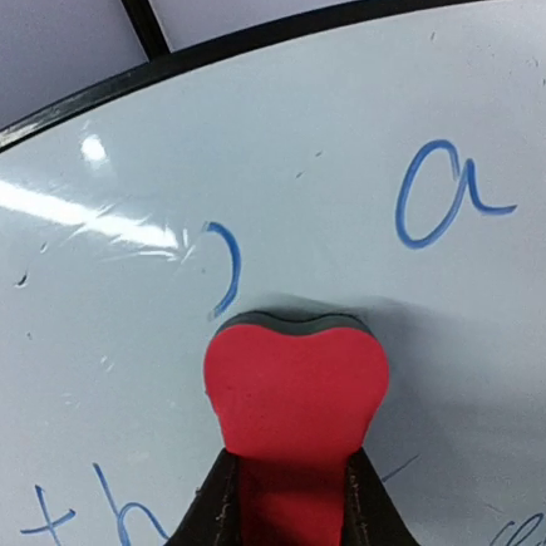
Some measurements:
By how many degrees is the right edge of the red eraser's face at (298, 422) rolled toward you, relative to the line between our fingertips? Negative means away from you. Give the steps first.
Normal (right, down, forward): x=-0.05, y=0.05, z=-1.00
Line between the fingertips: x=1.00, y=0.00, z=-0.05
Result: 0
